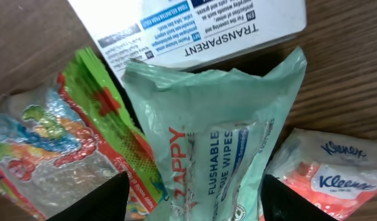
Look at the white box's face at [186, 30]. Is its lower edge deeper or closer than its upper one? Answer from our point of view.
deeper
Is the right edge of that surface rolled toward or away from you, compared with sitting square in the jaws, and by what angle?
toward by 5°
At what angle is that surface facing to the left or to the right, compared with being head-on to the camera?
left by 8°
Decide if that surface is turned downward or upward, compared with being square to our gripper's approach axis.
down
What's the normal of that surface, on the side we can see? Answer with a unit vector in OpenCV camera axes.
(-0.13, 0.56, -0.82)
